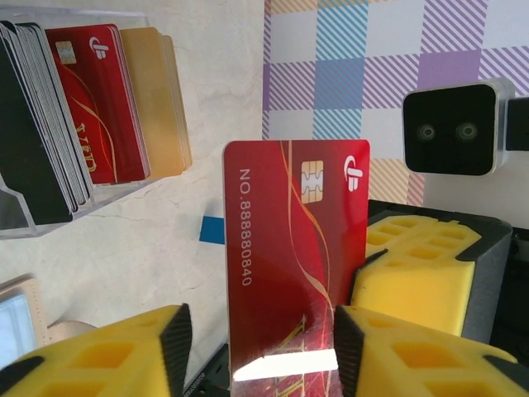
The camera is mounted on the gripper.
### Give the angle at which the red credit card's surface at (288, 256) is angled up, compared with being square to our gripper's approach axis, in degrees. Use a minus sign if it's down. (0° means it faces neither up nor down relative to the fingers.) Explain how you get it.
Normal (right, down, forward): [0.55, 0.16, -0.82]
Fingers: [-0.02, -0.44, 0.90]
Result: 14

